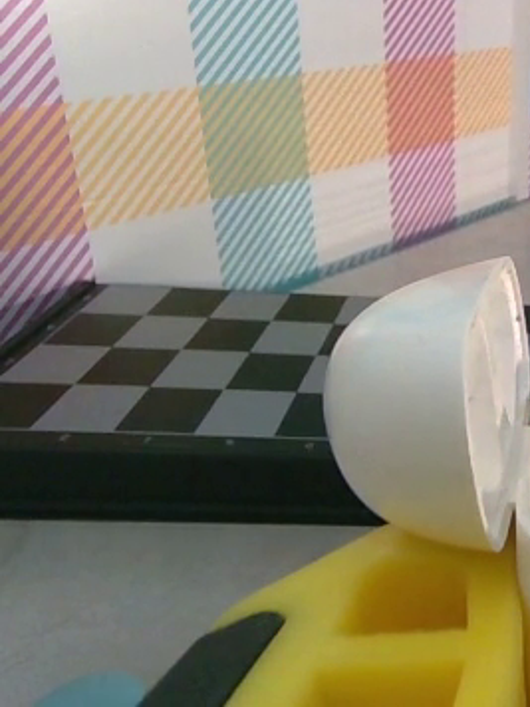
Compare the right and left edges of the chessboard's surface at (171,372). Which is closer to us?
Right
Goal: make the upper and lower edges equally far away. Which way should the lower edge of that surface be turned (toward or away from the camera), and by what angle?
Turn it 59° away from the camera
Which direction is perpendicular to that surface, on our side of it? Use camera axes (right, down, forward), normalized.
(-0.10, -0.86, -0.51)
